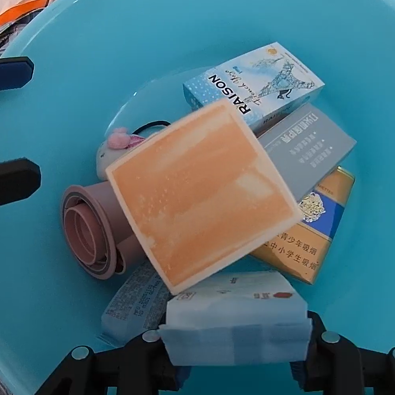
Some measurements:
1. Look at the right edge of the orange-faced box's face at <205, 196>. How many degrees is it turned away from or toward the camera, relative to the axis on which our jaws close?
1° away
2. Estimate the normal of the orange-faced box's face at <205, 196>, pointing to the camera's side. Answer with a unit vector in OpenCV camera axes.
x=-0.14, y=-0.12, z=-0.98
